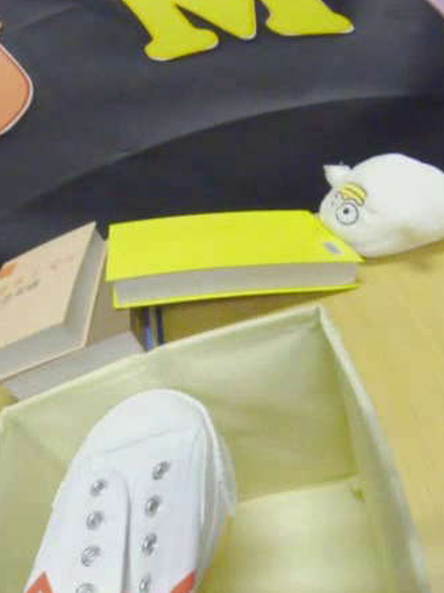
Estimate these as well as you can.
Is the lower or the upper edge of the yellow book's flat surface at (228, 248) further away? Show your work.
Normal (right, down, forward): (-0.02, -0.82, -0.57)
Result: Upper.
